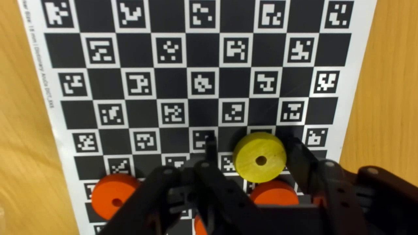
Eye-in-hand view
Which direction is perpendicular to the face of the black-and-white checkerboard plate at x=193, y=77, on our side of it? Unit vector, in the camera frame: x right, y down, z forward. x=0.05, y=0.36, z=-0.93
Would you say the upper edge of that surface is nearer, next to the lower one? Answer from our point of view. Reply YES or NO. YES
